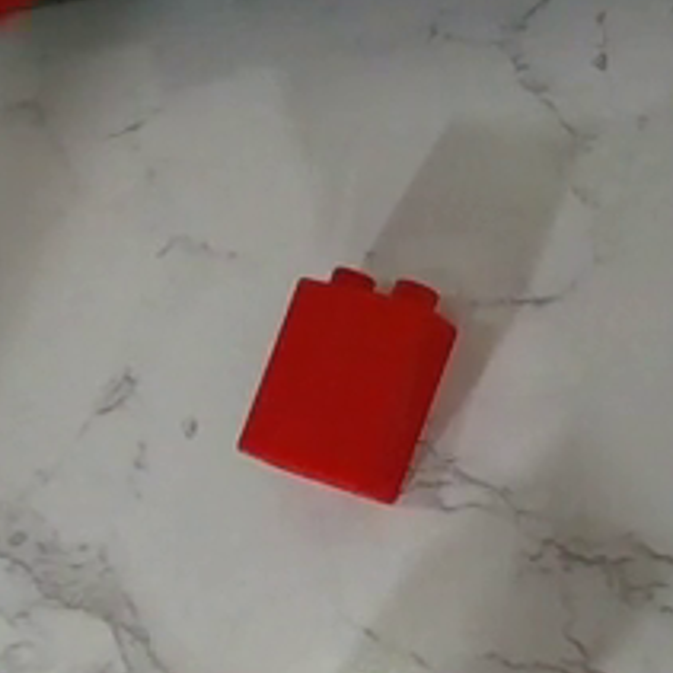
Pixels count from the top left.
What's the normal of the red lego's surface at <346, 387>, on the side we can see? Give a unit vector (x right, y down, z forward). (-0.54, -0.34, -0.77)
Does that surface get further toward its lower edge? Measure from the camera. No
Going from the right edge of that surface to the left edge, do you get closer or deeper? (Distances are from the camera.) Deeper
